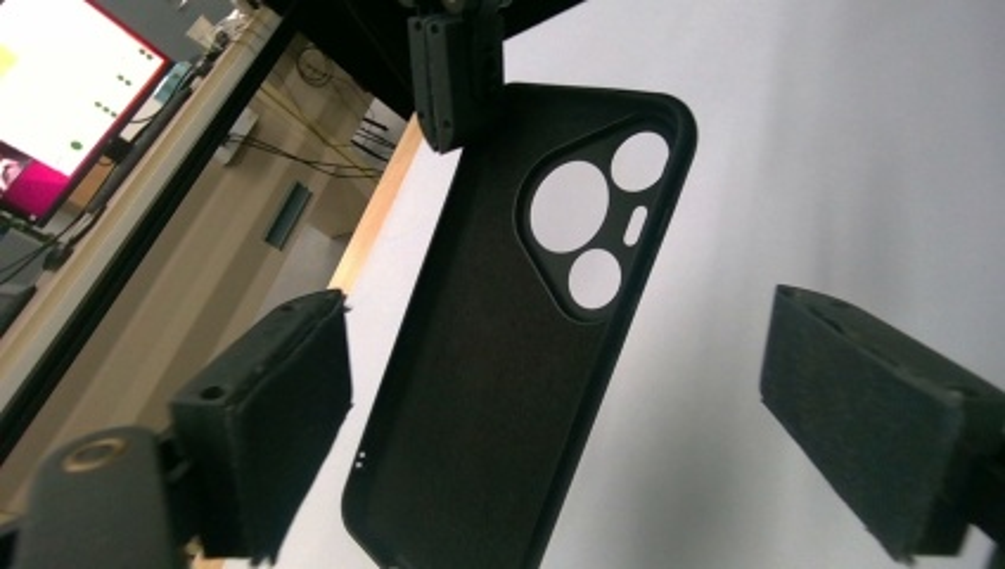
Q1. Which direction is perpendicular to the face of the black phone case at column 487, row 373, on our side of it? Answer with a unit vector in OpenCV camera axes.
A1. (-0.60, -0.21, -0.77)

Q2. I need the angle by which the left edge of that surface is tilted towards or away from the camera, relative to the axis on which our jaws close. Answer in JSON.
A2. {"direction": "away", "degrees": 37}

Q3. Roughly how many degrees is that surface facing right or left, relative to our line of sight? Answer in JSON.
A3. {"direction": "left", "degrees": 39}

